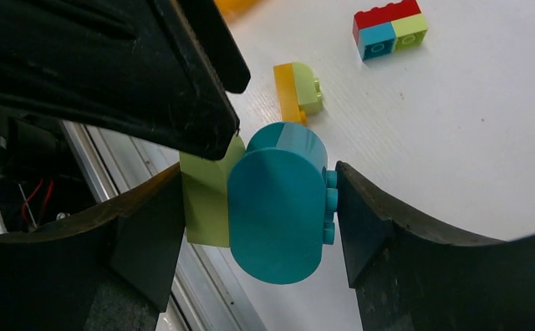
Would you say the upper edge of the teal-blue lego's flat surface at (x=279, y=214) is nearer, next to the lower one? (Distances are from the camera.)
Yep.
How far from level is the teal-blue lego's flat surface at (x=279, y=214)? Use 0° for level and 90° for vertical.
29 deg.
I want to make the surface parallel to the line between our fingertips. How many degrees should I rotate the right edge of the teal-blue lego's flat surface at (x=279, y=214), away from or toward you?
Turn it away from me by 8 deg.
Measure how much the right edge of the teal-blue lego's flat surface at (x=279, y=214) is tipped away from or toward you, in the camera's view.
Toward by 9 deg.
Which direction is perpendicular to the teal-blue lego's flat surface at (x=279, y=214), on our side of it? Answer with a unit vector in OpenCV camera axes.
(-0.18, 0.31, -0.94)
